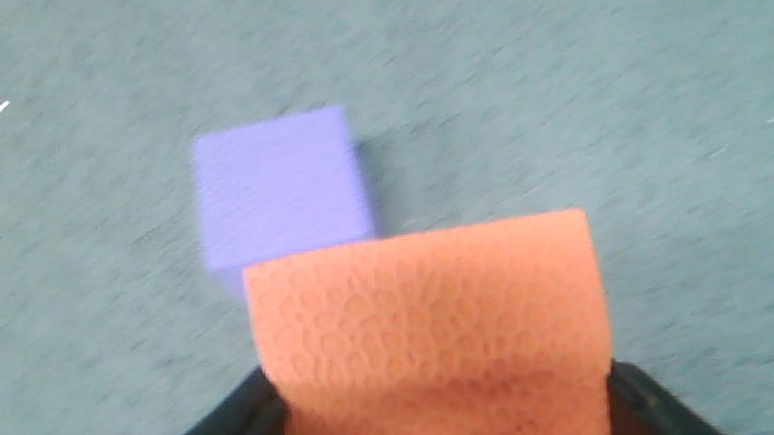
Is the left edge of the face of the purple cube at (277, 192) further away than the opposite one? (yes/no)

yes

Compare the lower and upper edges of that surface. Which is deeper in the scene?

upper

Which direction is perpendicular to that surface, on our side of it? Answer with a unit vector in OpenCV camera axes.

(-0.19, -0.45, -0.87)

